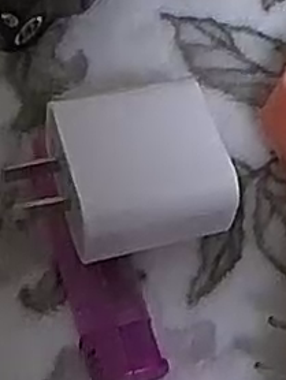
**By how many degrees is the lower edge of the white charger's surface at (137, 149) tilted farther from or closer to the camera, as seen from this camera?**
31° closer

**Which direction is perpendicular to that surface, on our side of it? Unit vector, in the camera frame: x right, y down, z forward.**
[0.10, -0.47, -0.88]

